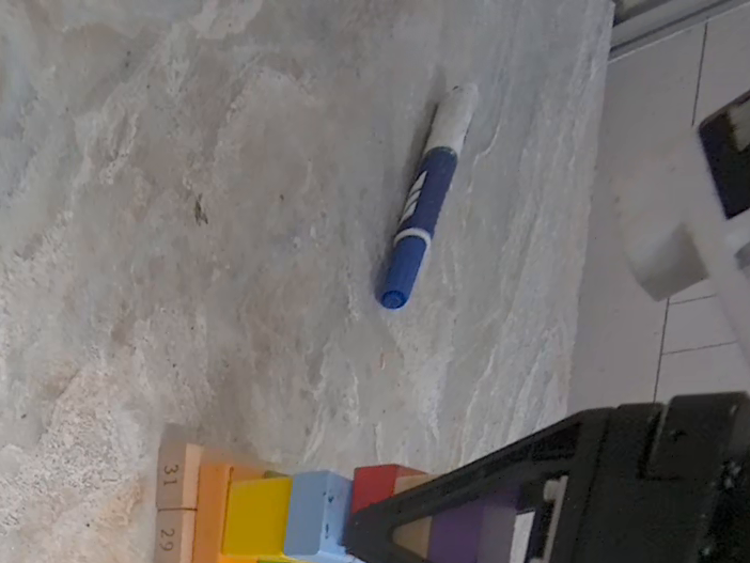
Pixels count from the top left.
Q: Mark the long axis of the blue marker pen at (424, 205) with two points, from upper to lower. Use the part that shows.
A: (463, 84) and (390, 309)
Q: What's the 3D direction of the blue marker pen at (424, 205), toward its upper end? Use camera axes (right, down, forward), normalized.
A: [0.19, -0.76, 0.63]
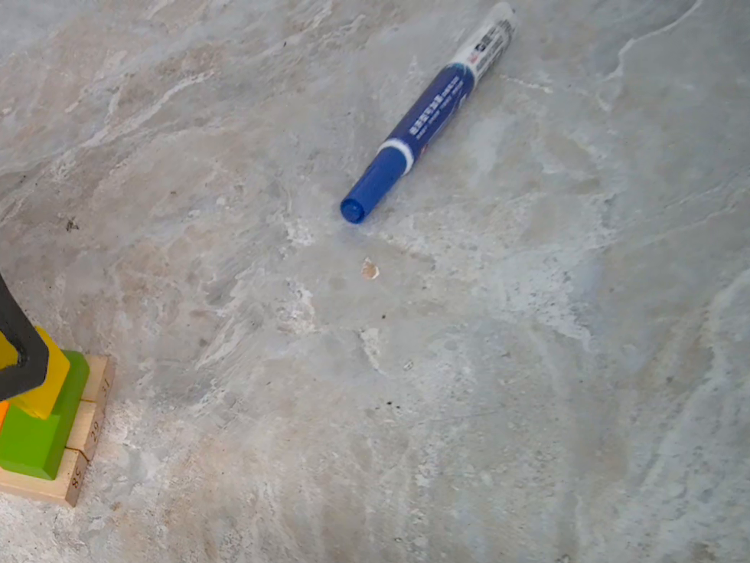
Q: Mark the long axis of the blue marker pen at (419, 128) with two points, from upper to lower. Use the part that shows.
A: (514, 7) and (346, 221)
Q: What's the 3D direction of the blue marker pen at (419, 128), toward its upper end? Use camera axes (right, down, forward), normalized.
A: [0.50, -0.66, 0.56]
